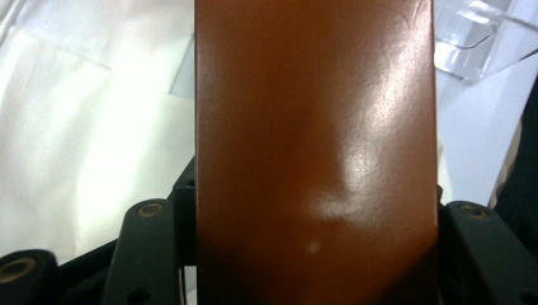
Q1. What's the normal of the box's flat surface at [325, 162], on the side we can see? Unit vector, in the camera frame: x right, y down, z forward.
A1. [-0.03, 0.01, -1.00]

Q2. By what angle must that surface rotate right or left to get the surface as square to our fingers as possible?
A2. turn it right by 2 degrees

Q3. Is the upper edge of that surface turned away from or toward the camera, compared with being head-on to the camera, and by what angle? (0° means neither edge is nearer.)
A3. toward by 3 degrees

